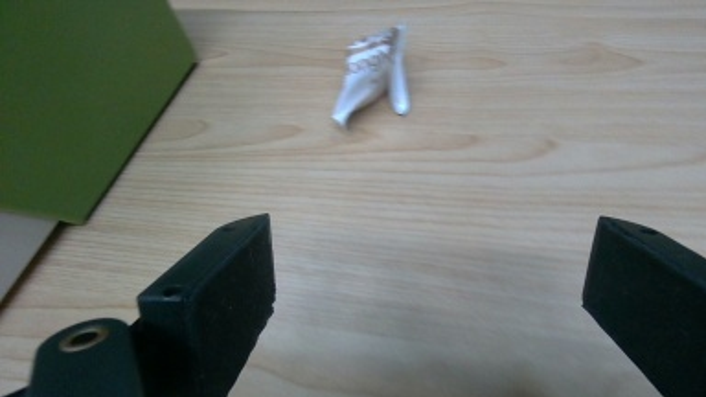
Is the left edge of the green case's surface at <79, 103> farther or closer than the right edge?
closer
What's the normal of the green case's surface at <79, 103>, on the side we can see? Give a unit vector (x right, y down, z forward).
[0.97, 0.07, -0.25]
